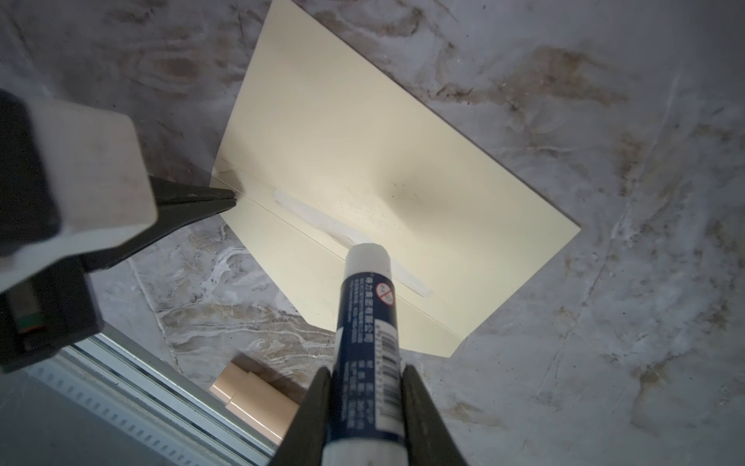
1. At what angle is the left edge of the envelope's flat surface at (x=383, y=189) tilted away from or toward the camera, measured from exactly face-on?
3° away from the camera
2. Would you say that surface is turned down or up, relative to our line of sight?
down
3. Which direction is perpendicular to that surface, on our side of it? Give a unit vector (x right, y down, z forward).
(-0.08, 0.41, -0.91)
